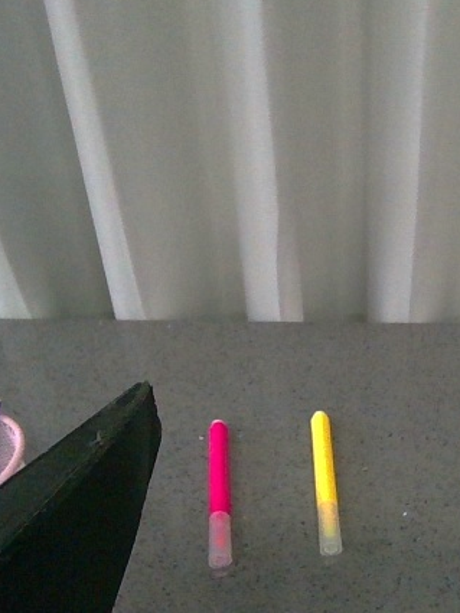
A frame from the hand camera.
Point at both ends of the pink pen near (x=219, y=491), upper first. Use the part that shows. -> (x=217, y=420) and (x=221, y=568)
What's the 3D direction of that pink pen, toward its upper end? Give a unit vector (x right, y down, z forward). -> x=-0.04, y=-0.54, z=0.84
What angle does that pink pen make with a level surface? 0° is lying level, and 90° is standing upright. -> 2°
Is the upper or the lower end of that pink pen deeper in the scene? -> upper
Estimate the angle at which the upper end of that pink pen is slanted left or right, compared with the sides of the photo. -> 1° left
